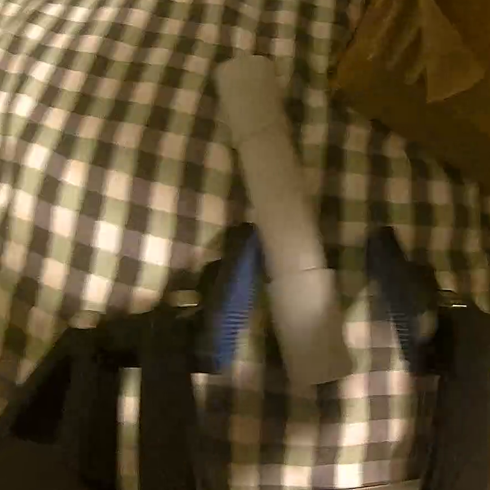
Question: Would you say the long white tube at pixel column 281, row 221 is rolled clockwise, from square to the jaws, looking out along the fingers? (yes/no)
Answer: No

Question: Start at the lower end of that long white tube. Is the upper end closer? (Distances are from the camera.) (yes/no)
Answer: No

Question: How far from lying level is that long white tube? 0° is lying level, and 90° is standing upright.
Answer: 0°

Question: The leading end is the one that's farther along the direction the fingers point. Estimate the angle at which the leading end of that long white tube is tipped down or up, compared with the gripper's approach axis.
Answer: 52° up

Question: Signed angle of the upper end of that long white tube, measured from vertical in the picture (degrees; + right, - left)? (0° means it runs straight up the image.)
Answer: -14

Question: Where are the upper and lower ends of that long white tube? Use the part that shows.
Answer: column 245, row 55 and column 326, row 382

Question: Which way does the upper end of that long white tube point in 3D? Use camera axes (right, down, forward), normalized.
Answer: (-0.21, -0.97, 0.14)

